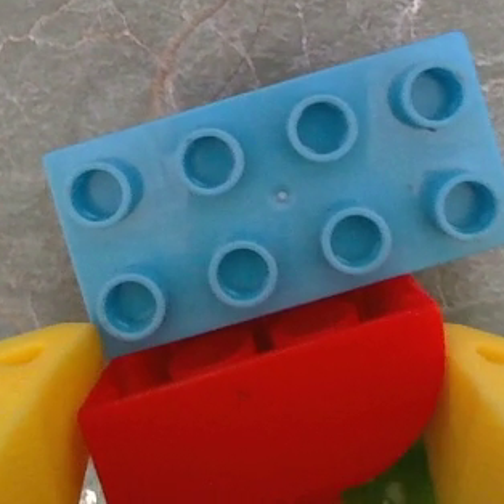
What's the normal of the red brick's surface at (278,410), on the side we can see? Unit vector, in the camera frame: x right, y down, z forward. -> x=0.01, y=0.16, z=-0.99
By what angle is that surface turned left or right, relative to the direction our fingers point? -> Right by 2 degrees
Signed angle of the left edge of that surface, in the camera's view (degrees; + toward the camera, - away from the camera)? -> 3
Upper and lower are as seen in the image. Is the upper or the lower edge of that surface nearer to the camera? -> Upper
